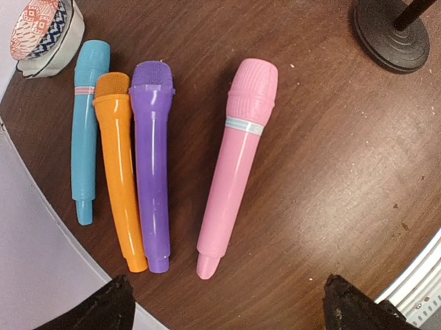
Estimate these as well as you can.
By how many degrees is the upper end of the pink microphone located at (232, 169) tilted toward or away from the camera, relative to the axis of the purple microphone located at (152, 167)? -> 0°
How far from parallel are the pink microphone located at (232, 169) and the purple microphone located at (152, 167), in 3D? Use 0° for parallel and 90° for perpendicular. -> 13°
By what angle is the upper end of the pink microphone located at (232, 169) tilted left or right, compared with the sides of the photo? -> Right by 15°
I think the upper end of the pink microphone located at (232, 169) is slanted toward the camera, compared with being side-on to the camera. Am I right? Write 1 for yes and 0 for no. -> 1
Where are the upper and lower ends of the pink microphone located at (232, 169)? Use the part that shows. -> (261, 60) and (202, 278)
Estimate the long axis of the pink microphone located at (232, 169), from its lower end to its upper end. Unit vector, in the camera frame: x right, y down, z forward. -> [0.25, -0.95, -0.18]
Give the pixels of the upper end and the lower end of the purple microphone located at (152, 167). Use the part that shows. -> (154, 61) and (160, 273)
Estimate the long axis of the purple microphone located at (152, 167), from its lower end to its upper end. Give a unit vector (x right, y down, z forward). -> [0.02, -0.99, -0.16]
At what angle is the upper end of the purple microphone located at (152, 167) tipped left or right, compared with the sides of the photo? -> Left by 2°
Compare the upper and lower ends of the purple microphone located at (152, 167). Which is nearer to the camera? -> Upper
